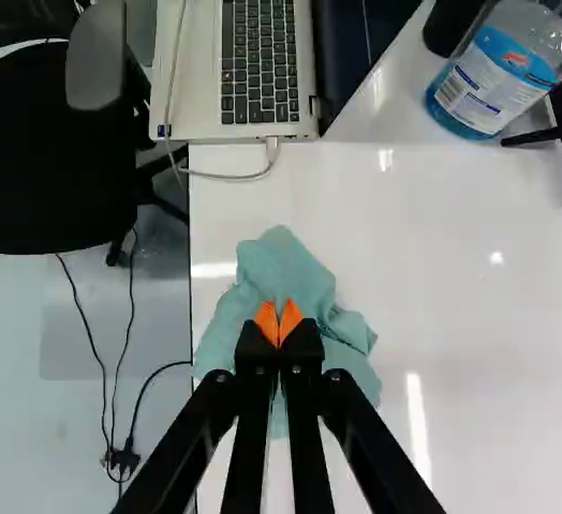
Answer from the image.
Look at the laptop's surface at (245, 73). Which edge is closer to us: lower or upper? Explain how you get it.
Normal (right, down, forward): x=0.02, y=-0.17, z=-0.99
Result: Lower.
